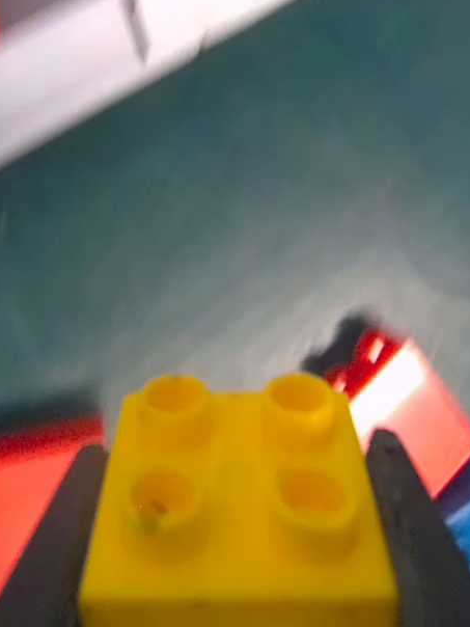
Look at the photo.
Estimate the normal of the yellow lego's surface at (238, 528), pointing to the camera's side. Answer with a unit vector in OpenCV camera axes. [0.02, -0.77, -0.64]
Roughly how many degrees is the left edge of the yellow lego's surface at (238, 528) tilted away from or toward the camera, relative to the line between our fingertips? Toward the camera by 1°.
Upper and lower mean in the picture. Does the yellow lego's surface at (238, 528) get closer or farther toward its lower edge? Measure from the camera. Closer.
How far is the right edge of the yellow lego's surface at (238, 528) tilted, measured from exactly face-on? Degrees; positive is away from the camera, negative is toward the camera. 1
